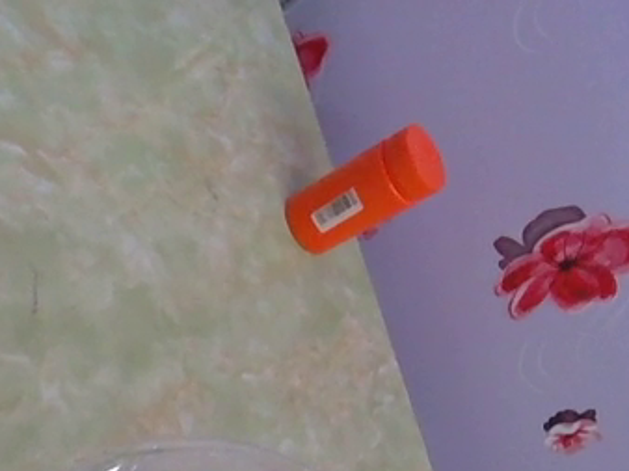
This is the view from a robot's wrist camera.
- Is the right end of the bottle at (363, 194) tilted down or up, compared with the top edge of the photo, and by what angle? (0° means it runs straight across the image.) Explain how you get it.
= Ends: right (438, 152); left (292, 234)
Result: 29 deg up.
